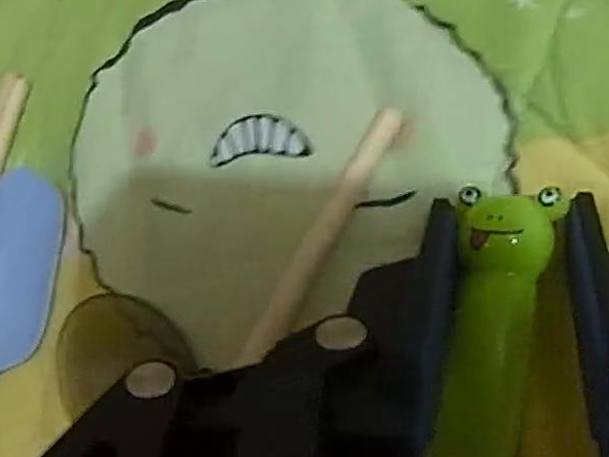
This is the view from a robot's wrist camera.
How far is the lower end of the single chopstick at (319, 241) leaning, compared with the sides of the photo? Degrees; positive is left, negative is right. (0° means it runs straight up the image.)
29
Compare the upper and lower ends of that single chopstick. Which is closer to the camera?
lower
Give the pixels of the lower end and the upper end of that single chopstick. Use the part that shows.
(246, 374) and (396, 108)
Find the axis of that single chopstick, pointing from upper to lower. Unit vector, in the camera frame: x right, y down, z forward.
x=-0.50, y=0.85, z=-0.16
